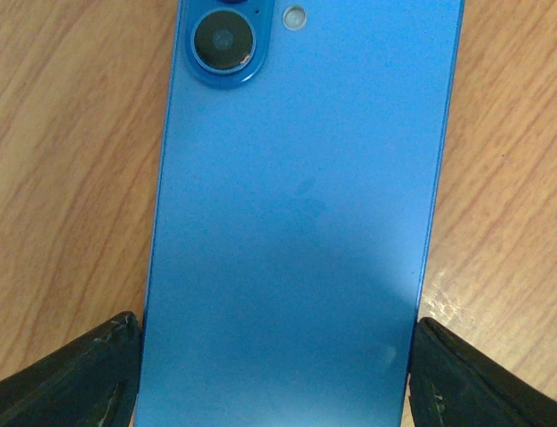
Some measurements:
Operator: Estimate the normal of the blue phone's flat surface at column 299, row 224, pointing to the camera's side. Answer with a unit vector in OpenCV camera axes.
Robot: [0.01, 0.07, -1.00]
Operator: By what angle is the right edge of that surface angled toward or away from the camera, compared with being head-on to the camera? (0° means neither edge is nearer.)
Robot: 4 degrees away.
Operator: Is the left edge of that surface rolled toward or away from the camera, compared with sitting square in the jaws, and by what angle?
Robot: 1 degree toward.
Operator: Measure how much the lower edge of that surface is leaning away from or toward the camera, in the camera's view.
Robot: 6 degrees away.
